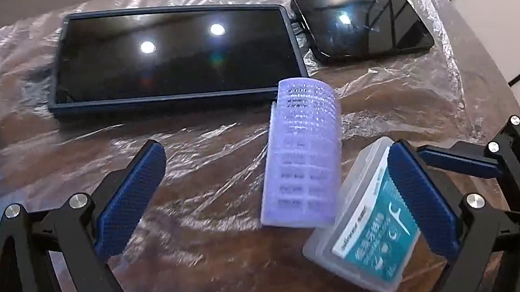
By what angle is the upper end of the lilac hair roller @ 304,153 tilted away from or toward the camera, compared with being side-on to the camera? Away by 16°.
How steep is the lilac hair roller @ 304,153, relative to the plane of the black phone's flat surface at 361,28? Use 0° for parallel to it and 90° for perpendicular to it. 4°.
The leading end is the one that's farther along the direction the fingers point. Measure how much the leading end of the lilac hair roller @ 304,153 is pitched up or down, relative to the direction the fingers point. Up by 43°.
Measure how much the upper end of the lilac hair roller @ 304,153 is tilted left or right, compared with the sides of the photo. Right by 4°.
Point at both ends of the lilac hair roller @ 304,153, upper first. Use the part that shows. 308,78 and 298,228
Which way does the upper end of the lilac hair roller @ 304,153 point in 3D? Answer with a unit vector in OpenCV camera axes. x=0.12, y=-0.96, z=0.27
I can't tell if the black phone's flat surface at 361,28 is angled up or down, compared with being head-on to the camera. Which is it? Up.
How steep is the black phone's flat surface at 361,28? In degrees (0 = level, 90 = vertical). 1°.
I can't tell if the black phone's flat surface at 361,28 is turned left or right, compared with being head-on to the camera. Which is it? Right.
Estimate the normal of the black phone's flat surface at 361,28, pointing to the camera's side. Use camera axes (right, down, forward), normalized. x=0.21, y=-0.30, z=-0.93
